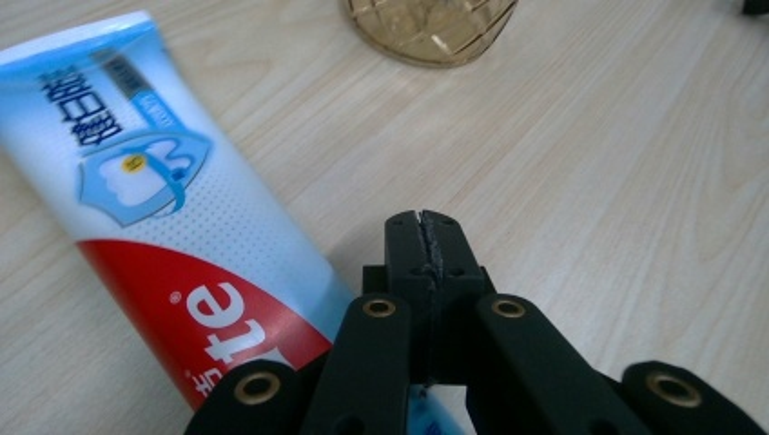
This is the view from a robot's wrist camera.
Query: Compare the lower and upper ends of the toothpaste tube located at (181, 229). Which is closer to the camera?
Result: the lower end
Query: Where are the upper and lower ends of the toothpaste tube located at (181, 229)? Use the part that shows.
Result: (19, 45) and (304, 369)
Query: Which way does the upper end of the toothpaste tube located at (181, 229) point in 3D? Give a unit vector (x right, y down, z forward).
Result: [-0.70, -0.69, 0.18]
